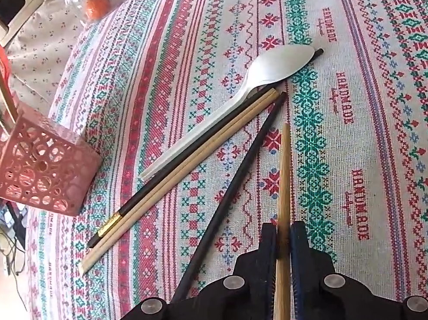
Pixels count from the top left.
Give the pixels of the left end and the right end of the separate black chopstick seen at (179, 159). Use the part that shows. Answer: (87, 246) and (279, 80)
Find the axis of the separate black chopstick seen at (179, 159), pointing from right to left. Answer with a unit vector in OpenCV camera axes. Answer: [-0.77, 0.62, 0.18]
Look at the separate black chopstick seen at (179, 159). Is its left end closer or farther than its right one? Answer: farther
